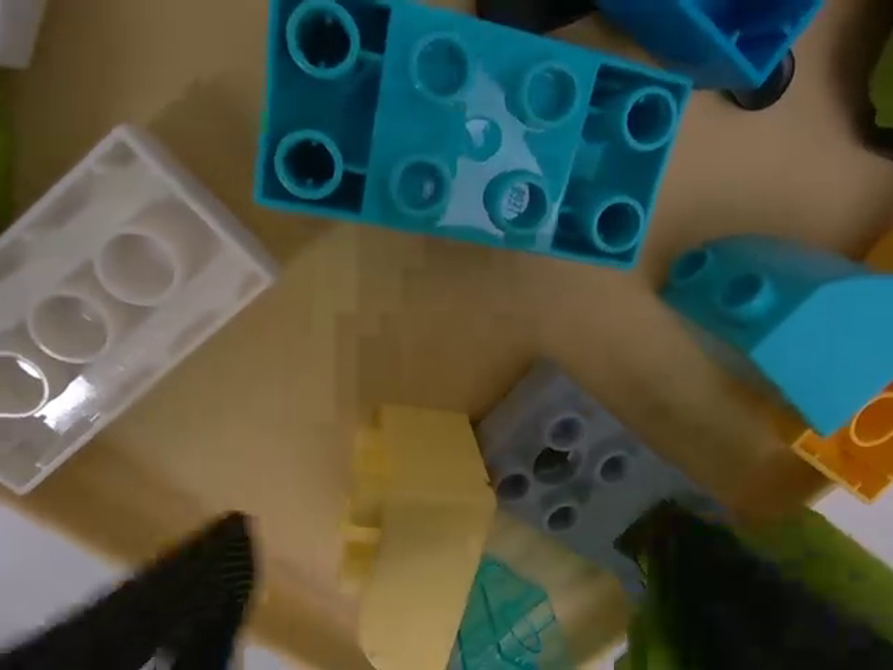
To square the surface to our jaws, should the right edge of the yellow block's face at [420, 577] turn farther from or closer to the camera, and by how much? Turn it closer to the camera by 8 degrees.
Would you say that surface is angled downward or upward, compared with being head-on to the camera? Down.
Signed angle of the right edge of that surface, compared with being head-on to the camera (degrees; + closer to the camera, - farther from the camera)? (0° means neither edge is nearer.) -6
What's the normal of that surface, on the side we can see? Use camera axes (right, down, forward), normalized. [0.11, 0.34, -0.93]
